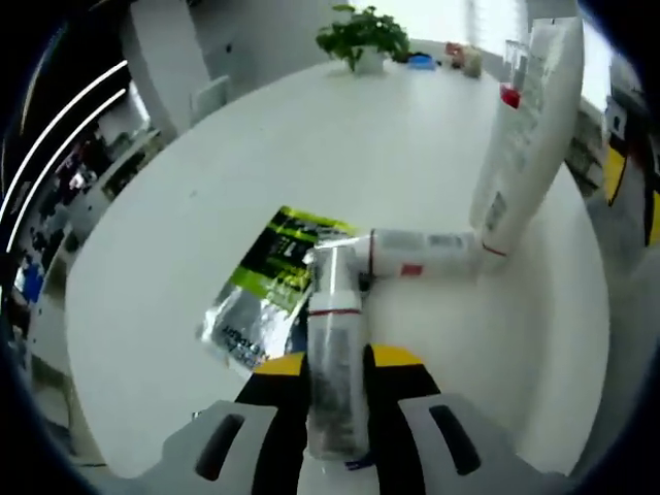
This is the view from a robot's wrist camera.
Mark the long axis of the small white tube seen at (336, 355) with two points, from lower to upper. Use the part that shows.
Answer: (340, 461) and (332, 246)
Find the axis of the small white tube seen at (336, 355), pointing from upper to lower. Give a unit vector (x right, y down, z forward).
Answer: [0.02, 0.82, -0.57]
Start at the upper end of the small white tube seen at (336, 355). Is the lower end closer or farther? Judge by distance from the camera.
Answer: Closer.
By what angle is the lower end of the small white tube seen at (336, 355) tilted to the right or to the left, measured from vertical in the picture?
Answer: Right by 2°.
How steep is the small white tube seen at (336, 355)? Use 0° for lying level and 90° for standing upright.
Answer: 1°.
